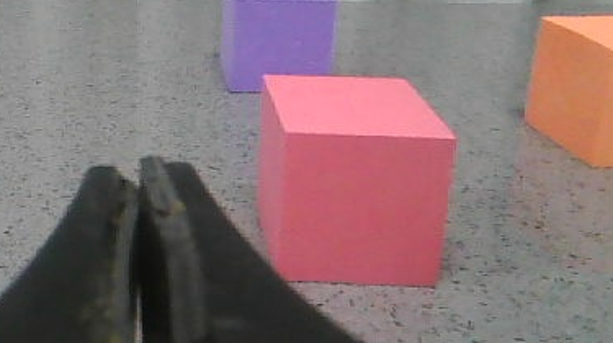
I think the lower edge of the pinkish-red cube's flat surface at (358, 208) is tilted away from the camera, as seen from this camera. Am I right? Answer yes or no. yes
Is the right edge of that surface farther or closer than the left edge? farther
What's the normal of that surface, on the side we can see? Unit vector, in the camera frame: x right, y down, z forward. [0.14, 0.44, -0.89]
